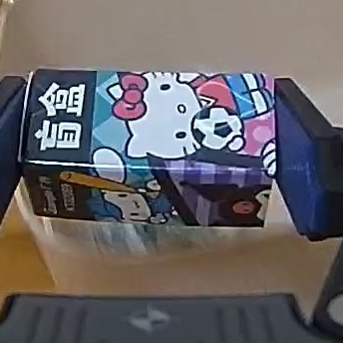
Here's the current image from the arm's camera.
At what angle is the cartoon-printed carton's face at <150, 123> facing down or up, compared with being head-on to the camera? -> 31° up
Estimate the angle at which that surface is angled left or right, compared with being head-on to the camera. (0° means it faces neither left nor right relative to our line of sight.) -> 2° left
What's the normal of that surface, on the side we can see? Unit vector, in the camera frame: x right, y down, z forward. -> (-0.01, -0.46, -0.89)
